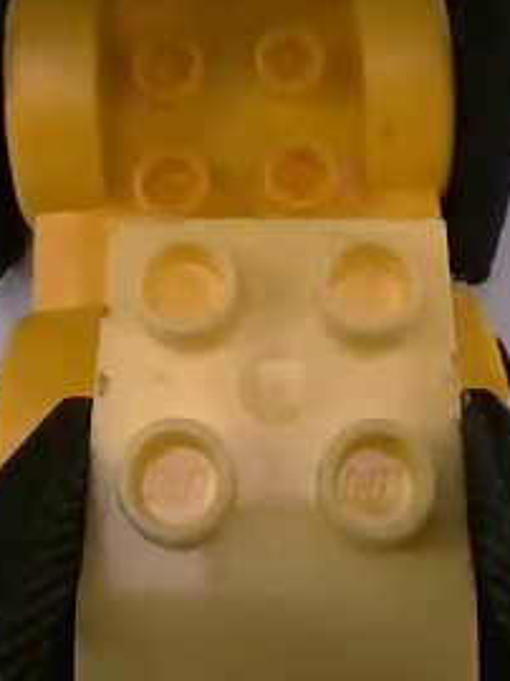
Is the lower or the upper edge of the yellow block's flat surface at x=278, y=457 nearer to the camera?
Lower

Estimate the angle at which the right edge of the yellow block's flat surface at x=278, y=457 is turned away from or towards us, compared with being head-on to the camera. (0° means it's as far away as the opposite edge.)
Towards by 1°

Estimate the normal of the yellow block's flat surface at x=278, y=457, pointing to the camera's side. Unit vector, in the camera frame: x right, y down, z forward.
(-0.03, -0.26, -0.97)

